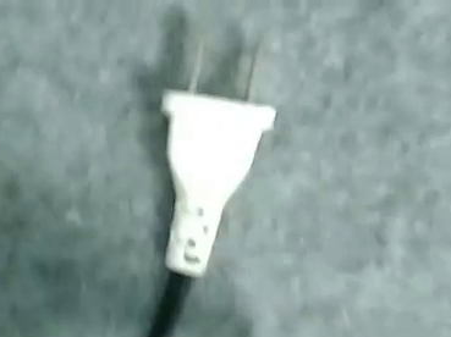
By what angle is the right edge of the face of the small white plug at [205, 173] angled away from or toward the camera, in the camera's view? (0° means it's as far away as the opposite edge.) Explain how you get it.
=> Normal (right, down, forward): [0.11, -0.02, -0.99]
Result: Away by 4 deg
